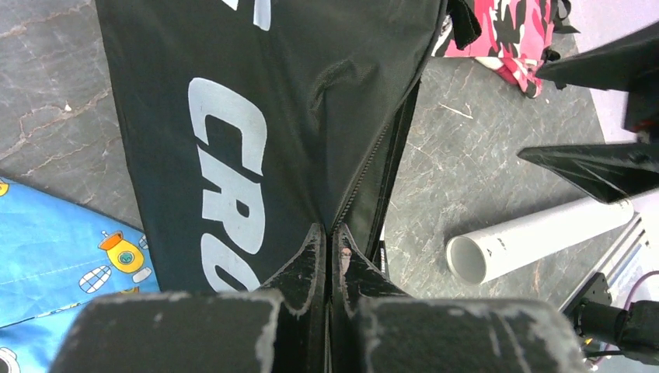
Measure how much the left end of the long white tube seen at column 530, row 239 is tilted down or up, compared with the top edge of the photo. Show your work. Ends: left column 449, row 268; right column 630, row 202
Result: 20° down
